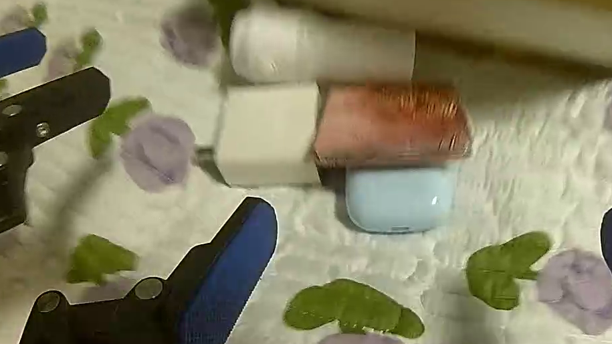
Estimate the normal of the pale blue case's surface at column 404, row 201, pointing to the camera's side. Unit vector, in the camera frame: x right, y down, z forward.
[-0.13, -0.25, -0.96]

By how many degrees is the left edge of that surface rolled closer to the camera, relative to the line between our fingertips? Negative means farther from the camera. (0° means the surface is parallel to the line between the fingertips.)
10

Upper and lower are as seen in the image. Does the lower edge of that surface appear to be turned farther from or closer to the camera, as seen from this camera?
Closer.

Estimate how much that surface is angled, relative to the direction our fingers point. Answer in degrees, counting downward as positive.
-42

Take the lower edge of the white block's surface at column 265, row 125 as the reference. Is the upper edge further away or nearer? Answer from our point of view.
Further away.

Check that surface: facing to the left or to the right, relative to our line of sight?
Left.

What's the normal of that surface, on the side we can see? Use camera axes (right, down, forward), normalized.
[-0.21, -0.41, -0.89]

